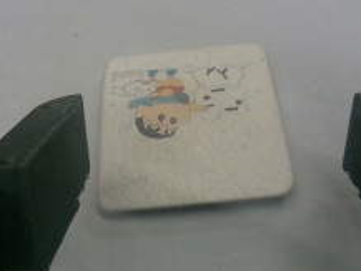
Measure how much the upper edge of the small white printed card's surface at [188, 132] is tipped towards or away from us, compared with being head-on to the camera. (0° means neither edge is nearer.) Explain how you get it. Normal (right, down, forward): (-0.09, -0.46, -0.88)
Result: away from us by 28 deg
